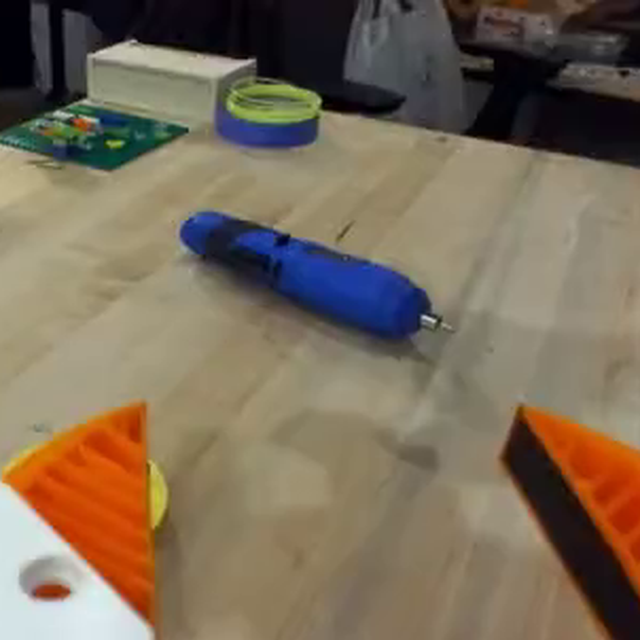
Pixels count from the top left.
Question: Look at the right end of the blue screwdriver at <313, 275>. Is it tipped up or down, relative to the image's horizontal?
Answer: Down

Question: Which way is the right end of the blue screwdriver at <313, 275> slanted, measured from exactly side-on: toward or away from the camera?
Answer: Toward

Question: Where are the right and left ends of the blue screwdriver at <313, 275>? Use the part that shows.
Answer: <450, 332> and <183, 221>

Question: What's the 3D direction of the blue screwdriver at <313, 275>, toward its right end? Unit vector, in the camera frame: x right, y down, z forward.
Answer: x=0.82, y=0.38, z=-0.43

